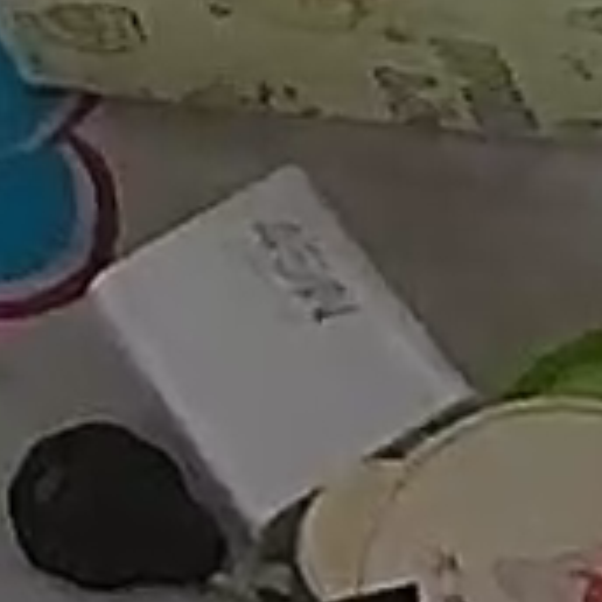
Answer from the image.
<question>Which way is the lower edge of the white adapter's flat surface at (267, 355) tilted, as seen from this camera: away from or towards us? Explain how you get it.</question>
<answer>Normal (right, down, forward): (-0.03, -0.29, -0.96)
Result: Towards us</answer>
